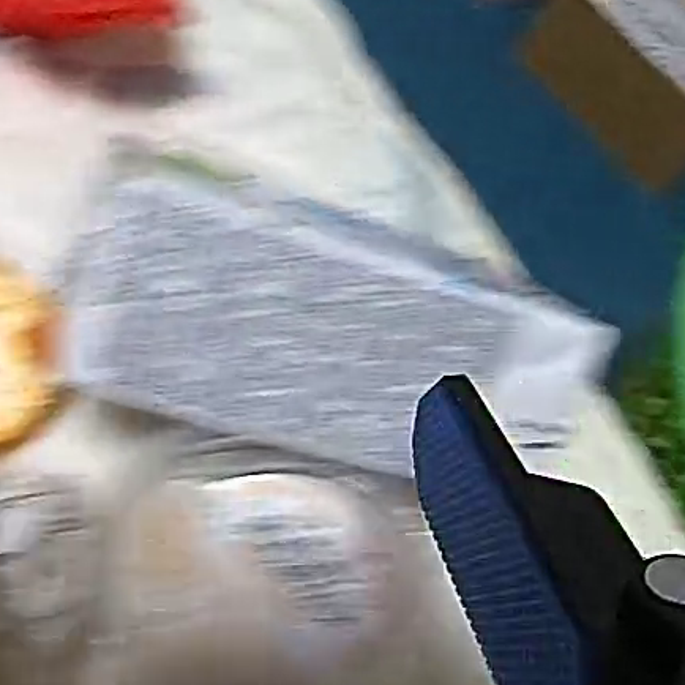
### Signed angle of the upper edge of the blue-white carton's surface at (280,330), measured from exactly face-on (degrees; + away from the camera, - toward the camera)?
-20

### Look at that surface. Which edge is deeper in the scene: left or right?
Right.

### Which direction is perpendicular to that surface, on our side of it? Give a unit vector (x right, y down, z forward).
[0.31, 0.35, -0.89]

